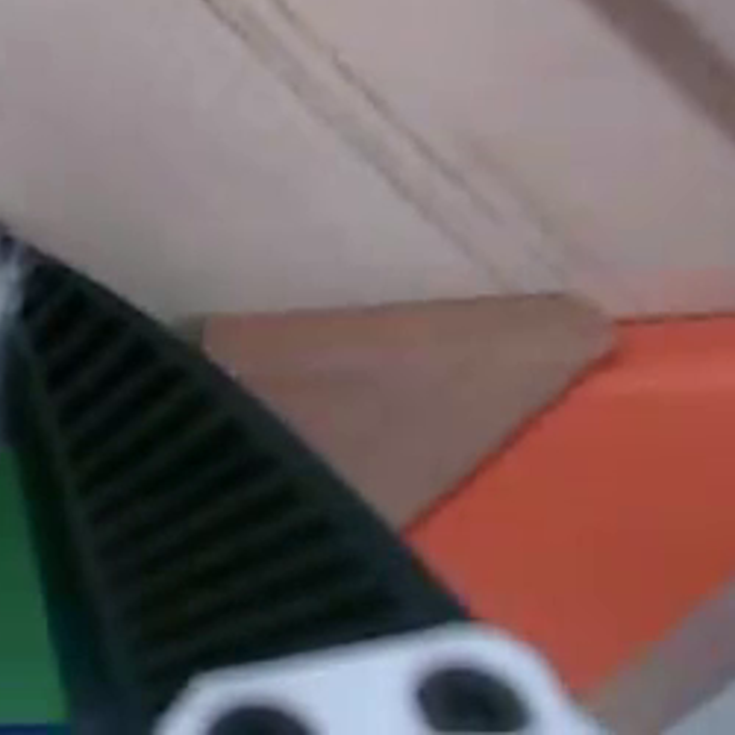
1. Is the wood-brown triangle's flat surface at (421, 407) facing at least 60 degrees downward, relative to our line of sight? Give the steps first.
Normal (right, down, forward): [0.20, 0.60, -0.78]
Result: Nope.
